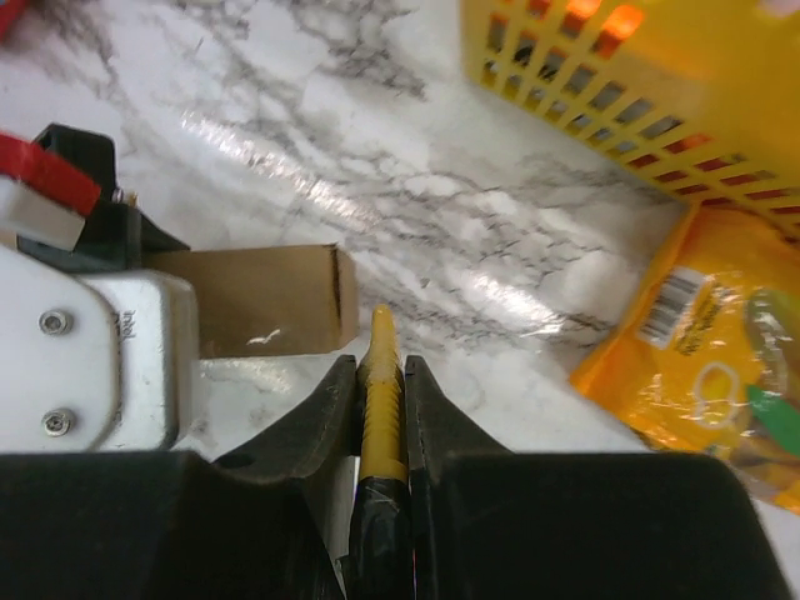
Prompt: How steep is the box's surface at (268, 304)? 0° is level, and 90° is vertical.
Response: 5°

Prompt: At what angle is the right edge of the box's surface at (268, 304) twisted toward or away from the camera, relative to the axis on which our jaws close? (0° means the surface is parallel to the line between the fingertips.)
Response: 2° away

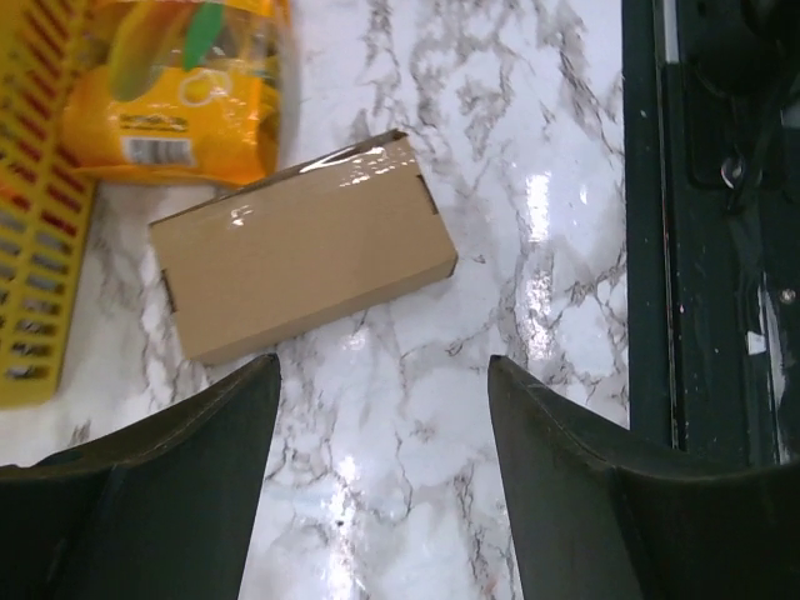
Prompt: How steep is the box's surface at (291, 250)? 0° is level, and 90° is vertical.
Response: 1°

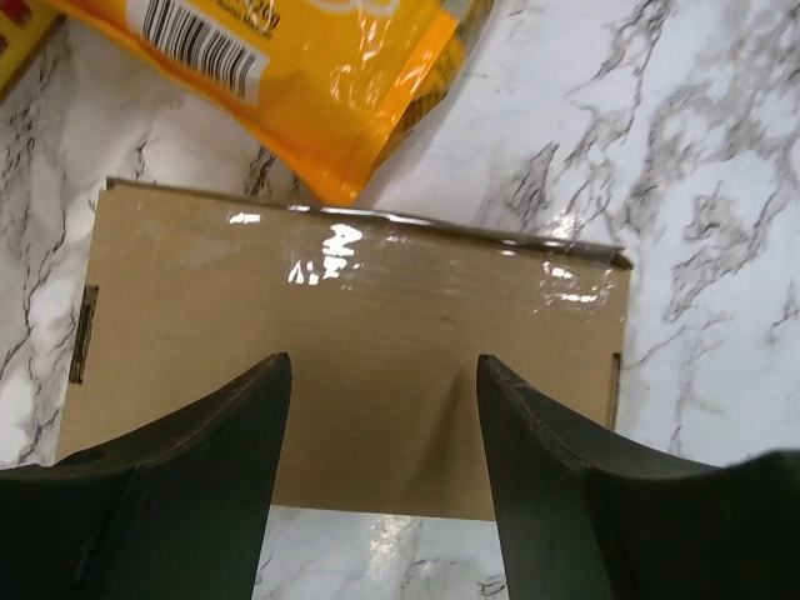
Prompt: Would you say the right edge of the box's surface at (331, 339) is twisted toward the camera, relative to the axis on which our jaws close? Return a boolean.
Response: false

